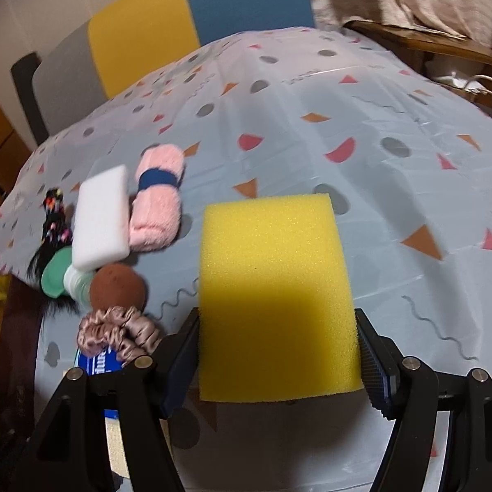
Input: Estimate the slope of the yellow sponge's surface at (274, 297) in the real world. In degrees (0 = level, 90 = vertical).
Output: 7°
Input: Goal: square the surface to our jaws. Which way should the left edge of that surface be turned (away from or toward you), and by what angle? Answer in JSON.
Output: {"turn": "toward", "degrees": 3}
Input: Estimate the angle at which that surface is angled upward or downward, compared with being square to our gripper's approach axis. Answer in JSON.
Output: {"direction": "up", "degrees": 45}
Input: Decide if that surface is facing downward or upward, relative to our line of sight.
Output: Up
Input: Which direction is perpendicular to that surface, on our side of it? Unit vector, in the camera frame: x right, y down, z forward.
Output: [-0.15, -0.50, -0.85]
